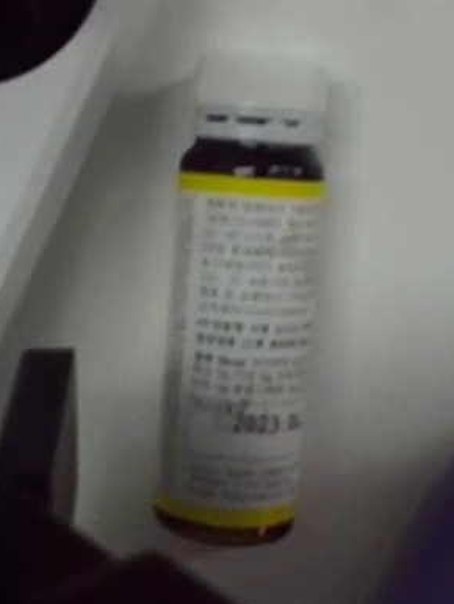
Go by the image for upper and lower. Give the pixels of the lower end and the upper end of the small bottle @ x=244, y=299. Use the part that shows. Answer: x=224, y=544 and x=264, y=55
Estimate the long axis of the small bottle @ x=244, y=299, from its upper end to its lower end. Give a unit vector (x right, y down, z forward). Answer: x=-0.08, y=0.99, z=0.12
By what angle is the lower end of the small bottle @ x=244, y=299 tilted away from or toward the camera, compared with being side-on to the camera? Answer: Away by 7°.
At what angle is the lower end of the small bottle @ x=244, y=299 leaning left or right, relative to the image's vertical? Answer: Left by 5°.
